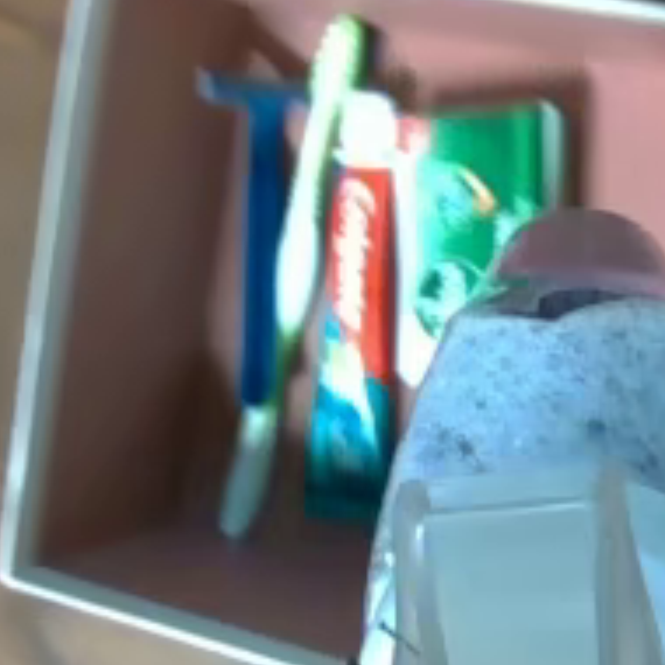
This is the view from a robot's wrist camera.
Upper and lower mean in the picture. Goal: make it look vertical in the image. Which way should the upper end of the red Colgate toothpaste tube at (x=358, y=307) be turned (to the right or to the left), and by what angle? turn it left by 3 degrees
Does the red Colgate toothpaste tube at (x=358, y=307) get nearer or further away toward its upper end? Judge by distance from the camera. nearer
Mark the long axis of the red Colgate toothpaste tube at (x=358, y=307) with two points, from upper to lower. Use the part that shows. (x=370, y=94) and (x=346, y=518)
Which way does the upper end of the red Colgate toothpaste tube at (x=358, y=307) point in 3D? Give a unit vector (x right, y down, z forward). [0.05, -0.98, -0.20]
